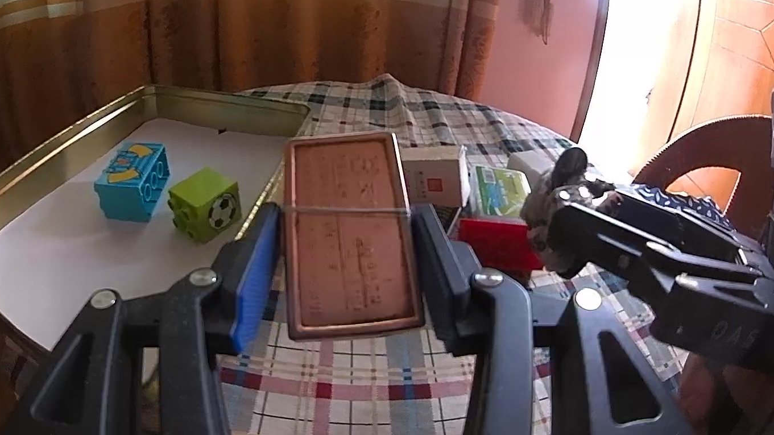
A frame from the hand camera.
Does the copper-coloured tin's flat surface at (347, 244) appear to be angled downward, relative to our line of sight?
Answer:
nope
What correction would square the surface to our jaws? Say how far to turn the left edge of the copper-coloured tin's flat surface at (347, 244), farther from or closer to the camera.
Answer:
turn it closer to the camera by 1°
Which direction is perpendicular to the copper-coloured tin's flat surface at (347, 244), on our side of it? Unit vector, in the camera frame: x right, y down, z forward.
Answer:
x=0.10, y=-0.36, z=-0.93
